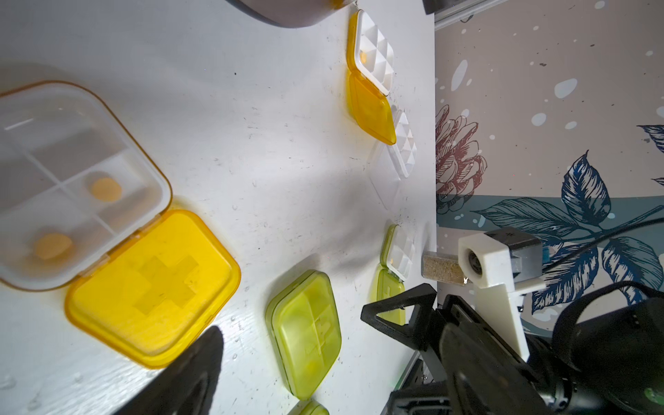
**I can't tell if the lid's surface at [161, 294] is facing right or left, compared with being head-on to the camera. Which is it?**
right

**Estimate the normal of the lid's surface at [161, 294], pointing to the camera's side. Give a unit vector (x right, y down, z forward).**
[0.78, 0.07, -0.62]

